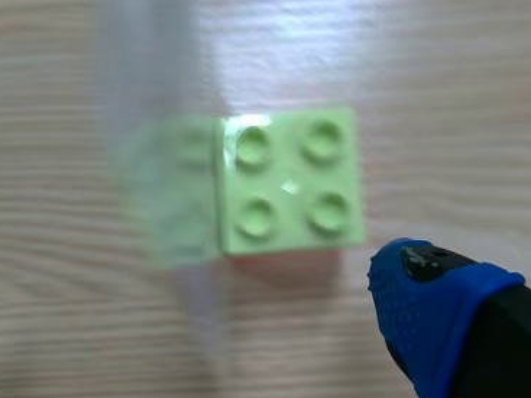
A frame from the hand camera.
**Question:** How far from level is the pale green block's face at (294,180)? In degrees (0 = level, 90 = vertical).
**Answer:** 4°

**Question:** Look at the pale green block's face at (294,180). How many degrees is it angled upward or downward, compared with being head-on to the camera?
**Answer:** up by 8°

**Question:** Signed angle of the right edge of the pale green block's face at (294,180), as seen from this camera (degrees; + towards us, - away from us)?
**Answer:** -6

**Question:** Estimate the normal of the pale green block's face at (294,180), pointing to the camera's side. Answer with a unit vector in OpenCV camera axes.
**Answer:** x=0.05, y=-0.11, z=-0.99

